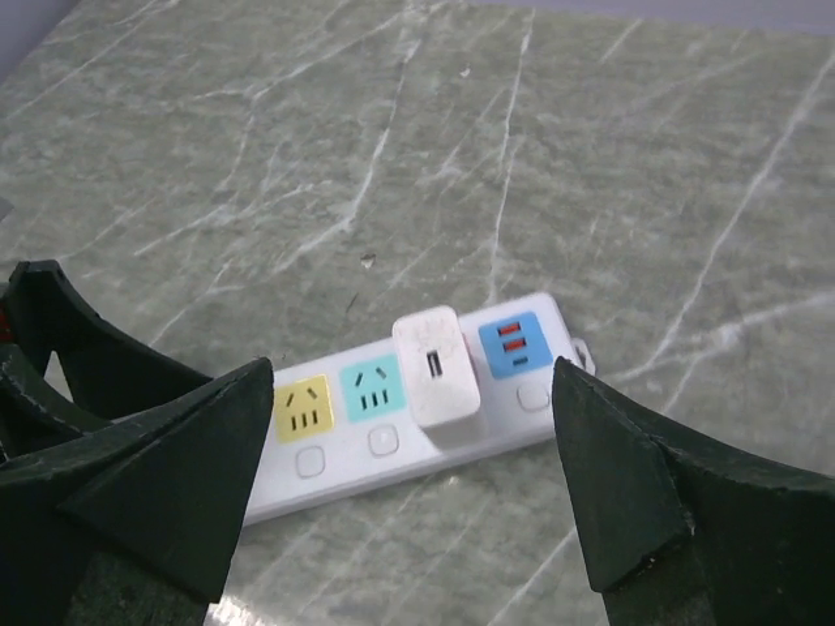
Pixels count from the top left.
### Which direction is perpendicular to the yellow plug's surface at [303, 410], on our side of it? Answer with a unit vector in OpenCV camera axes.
(-0.18, -0.42, -0.89)

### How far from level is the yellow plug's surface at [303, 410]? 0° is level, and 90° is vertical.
1 degree

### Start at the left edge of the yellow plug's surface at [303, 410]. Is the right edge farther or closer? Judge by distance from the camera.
Closer

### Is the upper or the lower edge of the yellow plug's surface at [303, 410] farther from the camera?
Upper

